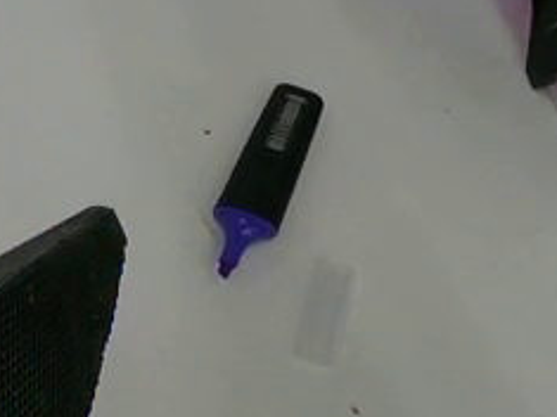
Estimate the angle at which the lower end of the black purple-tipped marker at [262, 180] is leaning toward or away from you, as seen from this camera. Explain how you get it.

Ends: lower [220, 275]; upper [302, 88]
Axis, upper to lower (right, down, forward): (-0.33, 0.80, -0.50)
Result: 32 deg toward.

